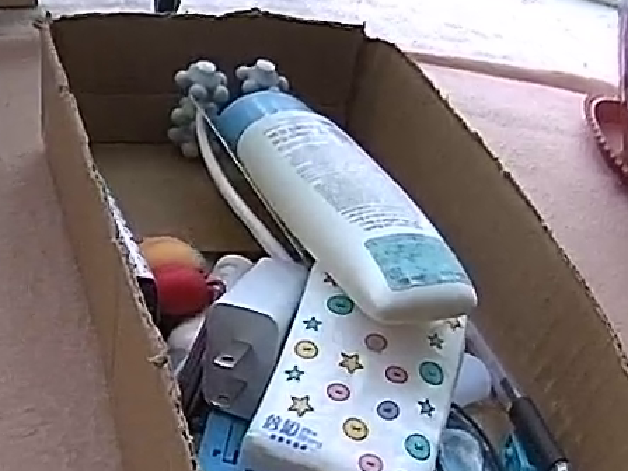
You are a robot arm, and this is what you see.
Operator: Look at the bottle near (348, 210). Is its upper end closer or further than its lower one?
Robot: Further
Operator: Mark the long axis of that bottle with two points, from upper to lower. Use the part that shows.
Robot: (232, 97) and (454, 332)
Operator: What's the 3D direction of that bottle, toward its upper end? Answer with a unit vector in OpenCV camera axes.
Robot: [-0.44, -0.48, 0.76]
